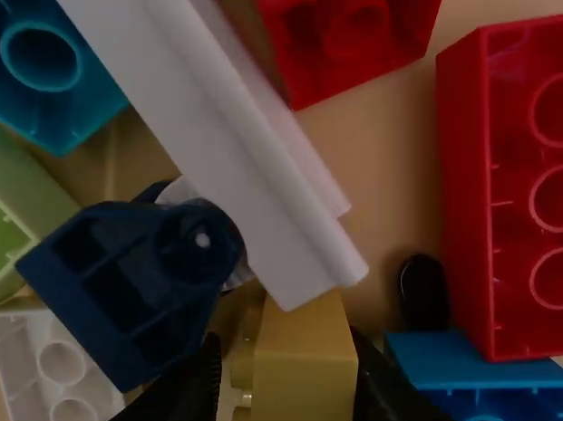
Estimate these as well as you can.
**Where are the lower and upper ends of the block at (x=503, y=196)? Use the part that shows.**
(x=503, y=362) and (x=502, y=22)

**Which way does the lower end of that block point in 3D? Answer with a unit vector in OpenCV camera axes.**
[0.13, 0.98, 0.17]

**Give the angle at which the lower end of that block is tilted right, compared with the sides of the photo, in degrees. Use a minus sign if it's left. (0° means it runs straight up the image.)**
0

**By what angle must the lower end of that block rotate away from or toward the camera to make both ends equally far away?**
turn it 12° toward the camera

